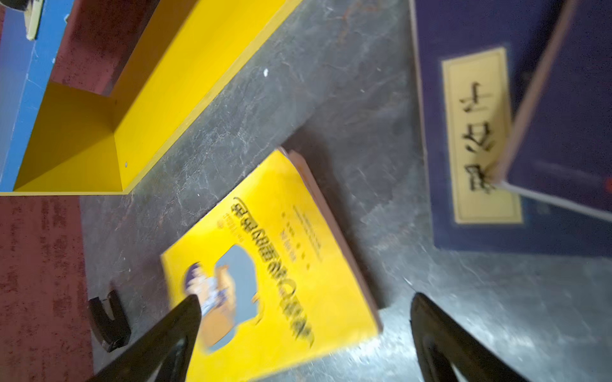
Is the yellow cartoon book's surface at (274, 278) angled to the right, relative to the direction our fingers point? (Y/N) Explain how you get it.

Normal (right, down, forward): (-0.49, 0.02, -0.87)
Fingers: (-0.03, -0.47, 0.88)
Result: N

